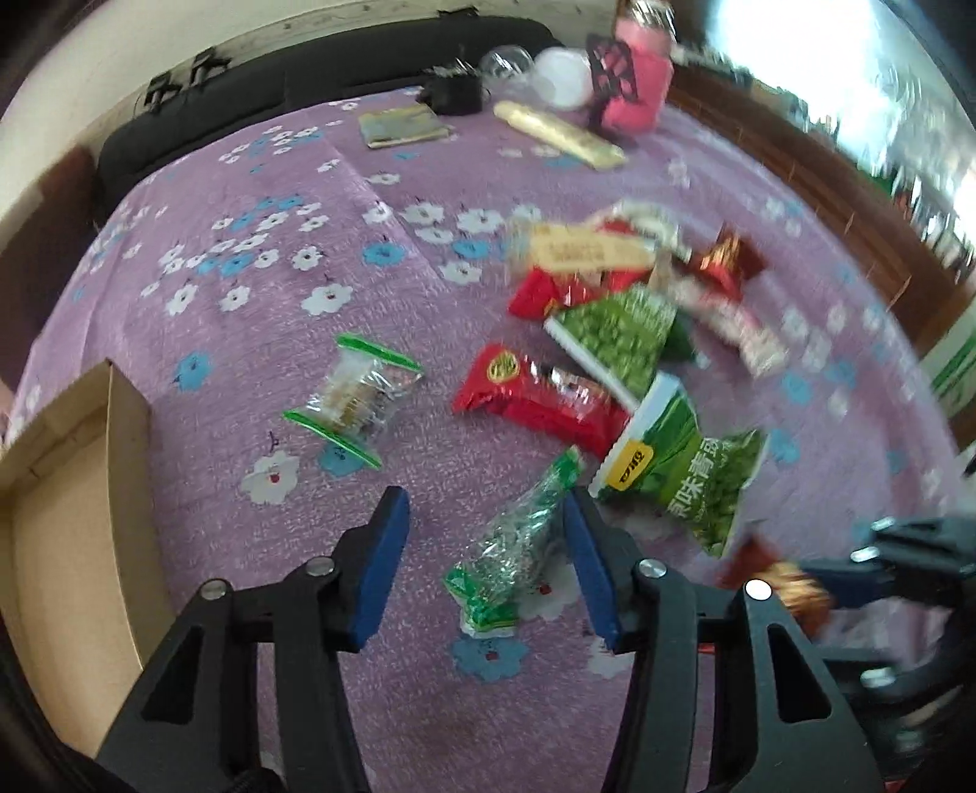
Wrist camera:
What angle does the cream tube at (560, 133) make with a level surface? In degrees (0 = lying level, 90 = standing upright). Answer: 5°
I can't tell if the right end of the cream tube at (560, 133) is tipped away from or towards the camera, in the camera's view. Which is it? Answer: Towards the camera
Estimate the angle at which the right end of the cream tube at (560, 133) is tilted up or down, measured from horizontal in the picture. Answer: 26° down
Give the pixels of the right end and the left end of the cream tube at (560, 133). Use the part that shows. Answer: (623, 167) and (495, 105)
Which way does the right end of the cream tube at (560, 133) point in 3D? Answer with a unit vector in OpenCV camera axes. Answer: [0.69, 0.68, -0.26]
